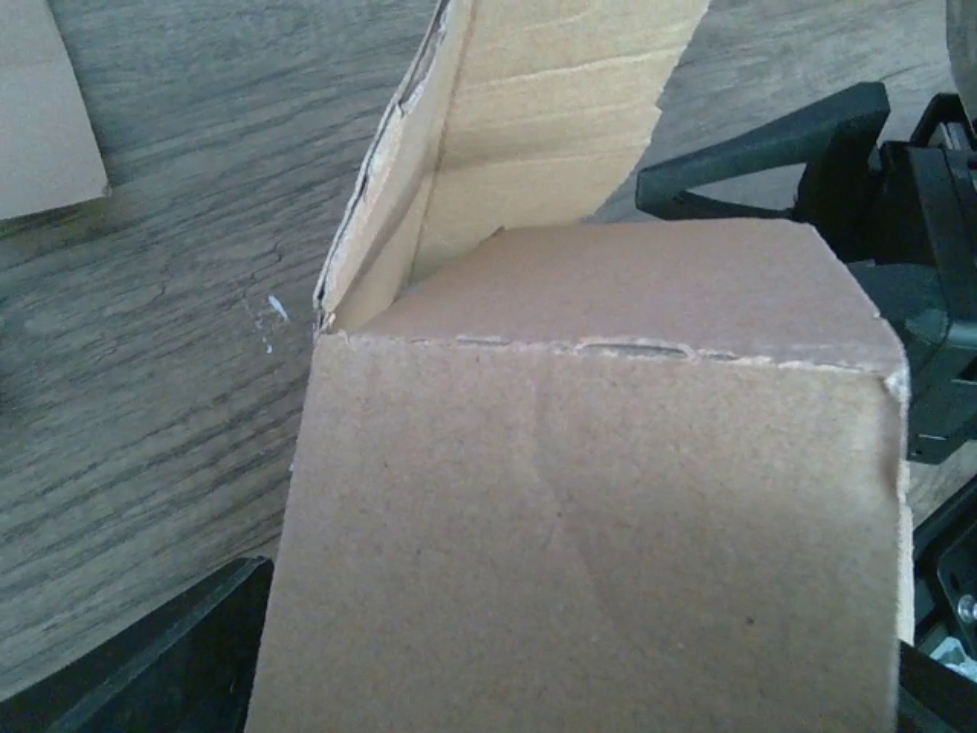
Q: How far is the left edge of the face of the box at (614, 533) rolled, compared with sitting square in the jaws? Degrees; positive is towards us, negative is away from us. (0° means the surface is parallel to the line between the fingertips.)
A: -8
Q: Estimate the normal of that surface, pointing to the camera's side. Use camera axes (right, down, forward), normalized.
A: [-0.15, -0.13, -0.98]
